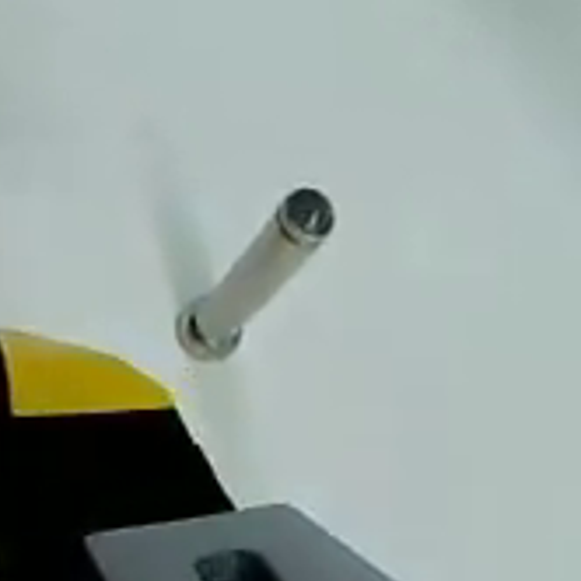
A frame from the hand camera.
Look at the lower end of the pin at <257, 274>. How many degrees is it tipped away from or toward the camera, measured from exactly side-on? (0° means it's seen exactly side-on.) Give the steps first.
Ends: lower <185, 350>; upper <325, 195>
Axis, upper to lower (right, down, forward): x=-0.42, y=0.41, z=0.81
Result: Away by 56°.
